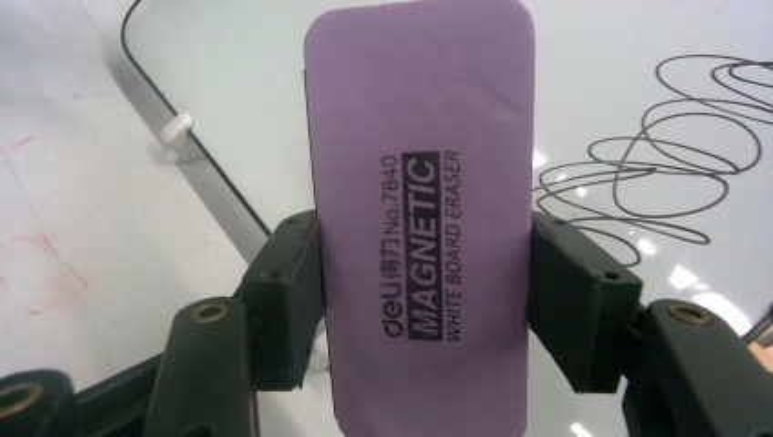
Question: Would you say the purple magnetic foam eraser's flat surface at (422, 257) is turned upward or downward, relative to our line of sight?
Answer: down

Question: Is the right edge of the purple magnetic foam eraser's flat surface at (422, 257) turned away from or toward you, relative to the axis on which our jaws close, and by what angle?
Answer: toward by 8 deg

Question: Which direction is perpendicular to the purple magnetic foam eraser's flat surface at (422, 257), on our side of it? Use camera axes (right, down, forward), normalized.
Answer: [-0.13, 0.15, -0.98]

